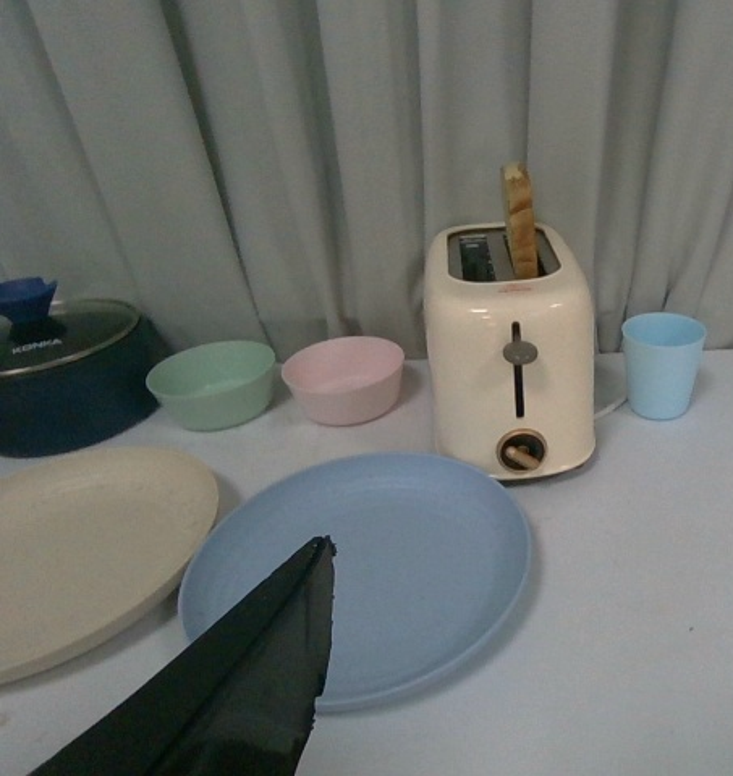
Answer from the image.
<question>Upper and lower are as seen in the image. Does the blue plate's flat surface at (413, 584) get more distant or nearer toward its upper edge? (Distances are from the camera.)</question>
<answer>More distant.</answer>
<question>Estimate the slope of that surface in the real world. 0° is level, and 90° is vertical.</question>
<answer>2°.</answer>
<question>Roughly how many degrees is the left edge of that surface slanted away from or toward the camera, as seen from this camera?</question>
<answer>11° away from the camera.</answer>
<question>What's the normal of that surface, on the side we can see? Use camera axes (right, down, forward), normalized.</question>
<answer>x=-0.16, y=-0.87, z=-0.47</answer>
